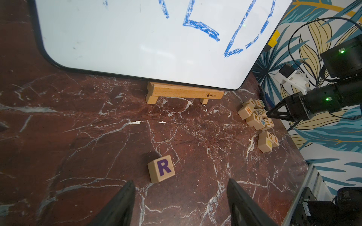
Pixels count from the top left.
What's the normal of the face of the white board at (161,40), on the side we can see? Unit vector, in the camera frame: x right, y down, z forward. (0.49, 0.61, -0.63)
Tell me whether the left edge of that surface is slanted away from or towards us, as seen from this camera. Towards.
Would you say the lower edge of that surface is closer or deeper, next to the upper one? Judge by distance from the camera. Deeper.
